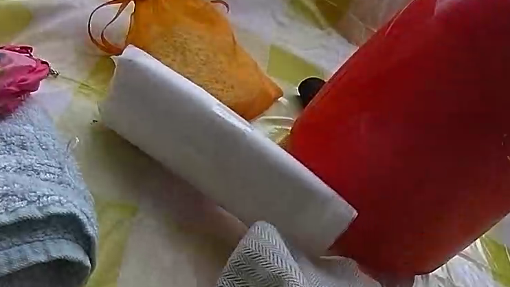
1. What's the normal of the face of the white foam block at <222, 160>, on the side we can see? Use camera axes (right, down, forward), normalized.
x=-0.30, y=0.12, z=-0.95
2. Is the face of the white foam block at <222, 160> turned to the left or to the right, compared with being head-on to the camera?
to the left
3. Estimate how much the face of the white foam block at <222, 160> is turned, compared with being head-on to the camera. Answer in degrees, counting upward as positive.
-10
